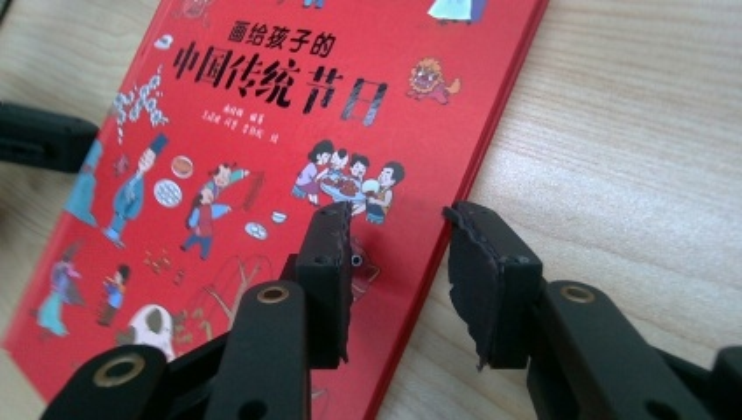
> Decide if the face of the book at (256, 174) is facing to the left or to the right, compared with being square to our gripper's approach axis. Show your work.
Normal (right, down, forward): (-0.39, -0.19, -0.90)
Fingers: (-0.01, -0.31, 0.95)
Result: Left
